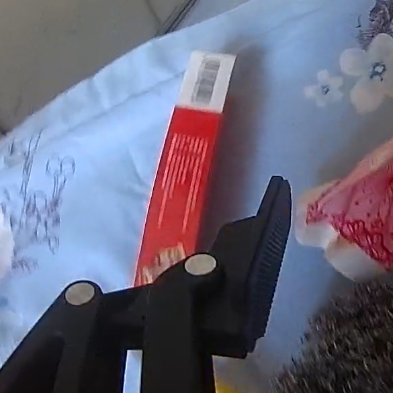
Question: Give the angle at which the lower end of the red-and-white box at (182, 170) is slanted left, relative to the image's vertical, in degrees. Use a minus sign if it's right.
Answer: 14

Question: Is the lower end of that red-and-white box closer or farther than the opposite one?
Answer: Closer.

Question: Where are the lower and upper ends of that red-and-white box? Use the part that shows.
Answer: (157, 291) and (217, 50)

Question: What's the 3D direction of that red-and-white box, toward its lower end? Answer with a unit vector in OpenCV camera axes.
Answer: [-0.22, 0.93, -0.28]

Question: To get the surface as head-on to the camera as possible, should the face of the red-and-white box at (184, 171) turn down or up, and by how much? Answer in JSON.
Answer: {"turn": "down", "degrees": 22}

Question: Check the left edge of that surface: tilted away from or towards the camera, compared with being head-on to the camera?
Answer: Away.

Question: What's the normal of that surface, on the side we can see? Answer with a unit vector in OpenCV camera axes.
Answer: [-0.16, -0.32, -0.93]

